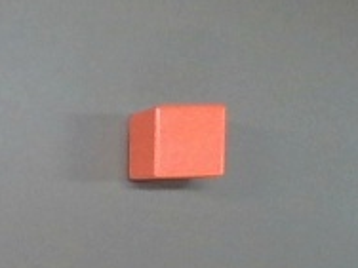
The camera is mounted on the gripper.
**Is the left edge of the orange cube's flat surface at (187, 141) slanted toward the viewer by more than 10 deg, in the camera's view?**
Yes

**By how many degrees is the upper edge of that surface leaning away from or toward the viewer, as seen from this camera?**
Away from the viewer by 3 deg

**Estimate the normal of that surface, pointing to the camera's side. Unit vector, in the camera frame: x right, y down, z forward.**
(0.35, -0.06, -0.94)

